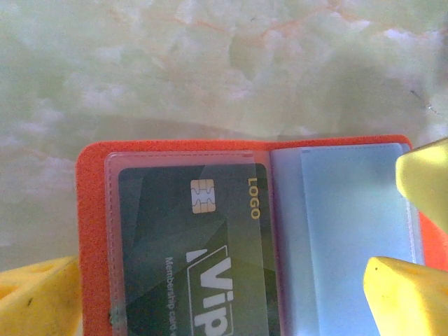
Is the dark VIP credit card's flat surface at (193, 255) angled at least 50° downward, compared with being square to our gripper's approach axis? No.
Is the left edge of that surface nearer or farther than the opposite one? Nearer.
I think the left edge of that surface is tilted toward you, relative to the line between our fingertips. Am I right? Yes.
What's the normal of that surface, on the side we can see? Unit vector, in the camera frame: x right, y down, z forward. x=0.40, y=-0.11, z=-0.91
